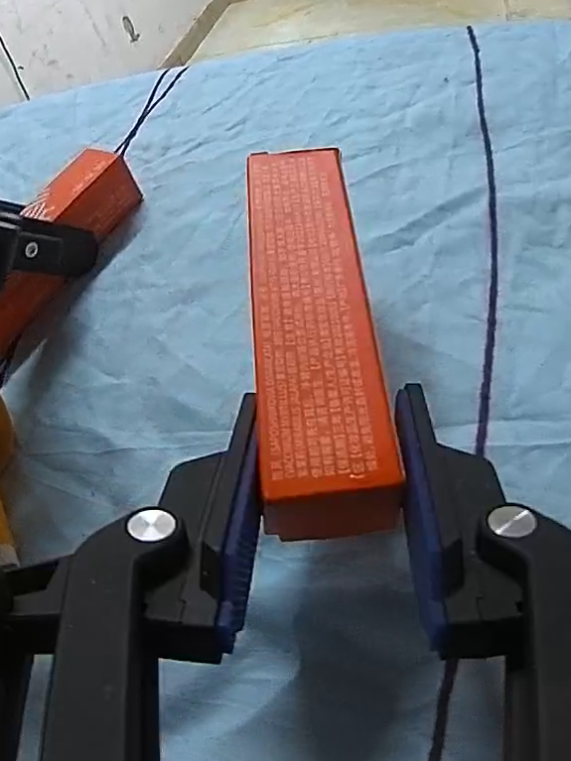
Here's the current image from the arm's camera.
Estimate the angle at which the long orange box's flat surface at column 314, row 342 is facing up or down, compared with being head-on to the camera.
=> 34 degrees up
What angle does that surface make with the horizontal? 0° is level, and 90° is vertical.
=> 12 degrees
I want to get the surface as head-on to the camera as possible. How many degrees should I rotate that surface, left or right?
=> Turn it 4 degrees right
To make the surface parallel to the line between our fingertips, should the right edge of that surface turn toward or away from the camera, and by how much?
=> Turn it 2 degrees away from the camera
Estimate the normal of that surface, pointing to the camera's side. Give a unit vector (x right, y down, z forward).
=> [-0.09, -0.51, -0.85]
